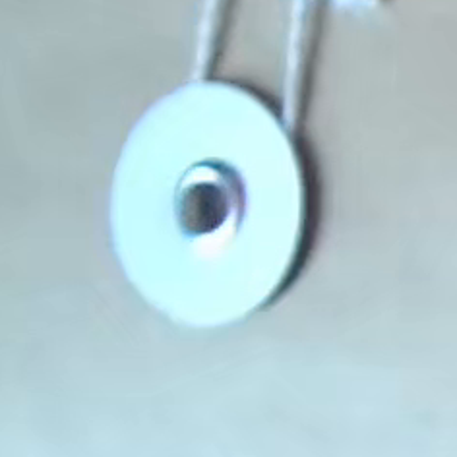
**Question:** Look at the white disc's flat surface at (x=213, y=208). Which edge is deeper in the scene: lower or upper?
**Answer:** The upper edge.

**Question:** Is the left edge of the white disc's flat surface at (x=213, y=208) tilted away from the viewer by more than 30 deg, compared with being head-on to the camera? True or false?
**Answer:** True.

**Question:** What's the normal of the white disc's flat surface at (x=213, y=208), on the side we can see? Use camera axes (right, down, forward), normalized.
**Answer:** (-0.71, -0.15, -0.69)

